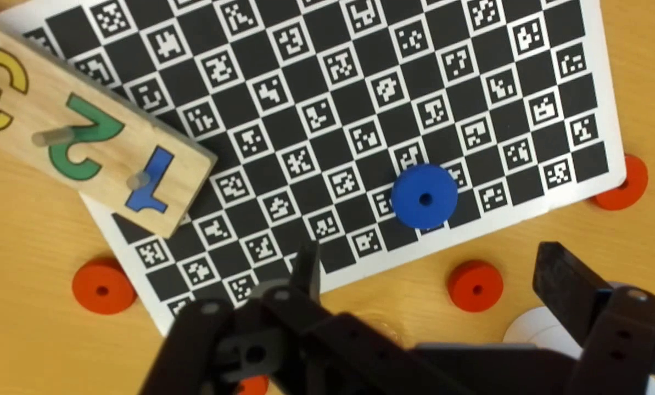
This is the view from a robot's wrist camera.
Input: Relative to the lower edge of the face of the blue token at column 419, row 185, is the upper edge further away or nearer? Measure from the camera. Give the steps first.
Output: Normal (right, down, forward): (0.00, 0.25, -0.97)
Result: Nearer.
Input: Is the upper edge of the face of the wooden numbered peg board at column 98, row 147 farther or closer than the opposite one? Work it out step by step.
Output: Normal (right, down, forward): (-0.03, 0.30, -0.95)
Result: Closer.
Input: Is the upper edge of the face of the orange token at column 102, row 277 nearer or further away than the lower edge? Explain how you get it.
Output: Normal (right, down, forward): (0.03, 0.31, -0.95)
Result: Nearer.
